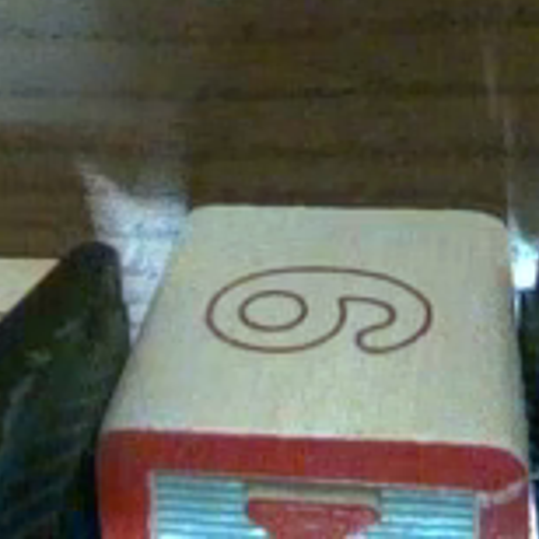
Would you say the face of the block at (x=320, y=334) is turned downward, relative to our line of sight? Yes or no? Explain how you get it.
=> Normal (right, down, forward): (-0.07, -0.85, -0.53)
Result: No
